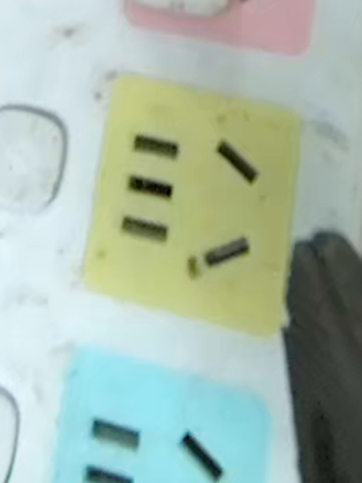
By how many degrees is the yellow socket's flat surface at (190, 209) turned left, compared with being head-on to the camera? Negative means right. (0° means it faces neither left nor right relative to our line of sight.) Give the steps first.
Normal (right, down, forward): (-0.08, 0.13, -0.99)
Result: 4
